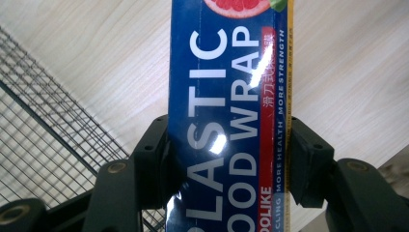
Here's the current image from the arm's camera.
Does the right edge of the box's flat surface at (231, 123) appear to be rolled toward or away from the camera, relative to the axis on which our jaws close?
Toward.
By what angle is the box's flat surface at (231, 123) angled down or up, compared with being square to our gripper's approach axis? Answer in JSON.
{"direction": "up", "degrees": 19}
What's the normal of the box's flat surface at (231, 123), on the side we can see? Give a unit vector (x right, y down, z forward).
[-0.14, -0.03, -0.99]
